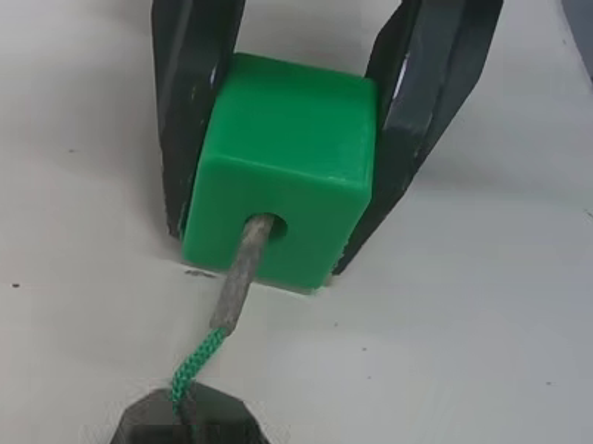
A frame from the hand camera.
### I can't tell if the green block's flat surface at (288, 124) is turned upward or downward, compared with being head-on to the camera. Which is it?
upward

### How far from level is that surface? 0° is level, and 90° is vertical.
4°

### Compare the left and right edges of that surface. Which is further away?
the right edge

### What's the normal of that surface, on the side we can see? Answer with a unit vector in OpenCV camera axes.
x=0.26, y=-0.63, z=-0.73

